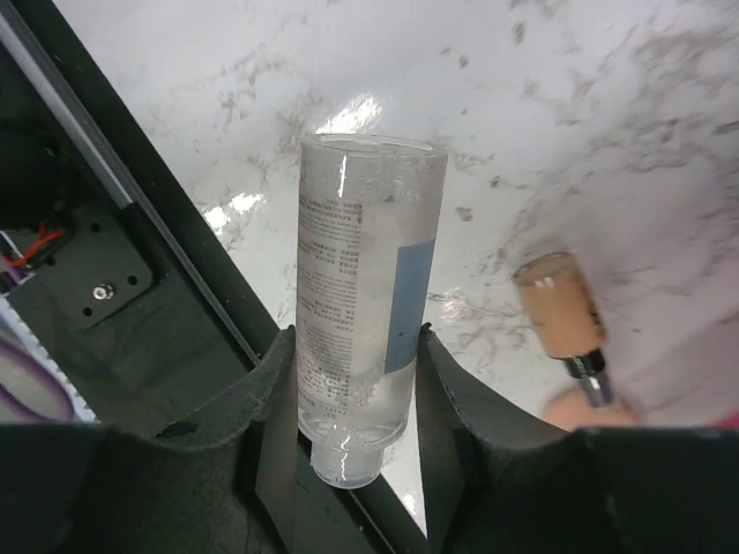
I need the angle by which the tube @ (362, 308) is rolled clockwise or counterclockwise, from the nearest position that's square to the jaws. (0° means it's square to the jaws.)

Clockwise by 5 deg.

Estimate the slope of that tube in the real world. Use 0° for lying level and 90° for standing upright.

13 deg.

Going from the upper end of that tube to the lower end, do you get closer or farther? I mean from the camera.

Farther.

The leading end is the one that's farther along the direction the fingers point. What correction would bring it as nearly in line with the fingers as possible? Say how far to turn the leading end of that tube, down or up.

Turn it down by 65 deg.

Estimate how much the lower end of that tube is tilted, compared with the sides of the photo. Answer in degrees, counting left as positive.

5

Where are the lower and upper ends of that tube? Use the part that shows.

(348, 488) and (376, 136)

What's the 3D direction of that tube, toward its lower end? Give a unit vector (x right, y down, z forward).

(-0.08, 0.91, 0.41)

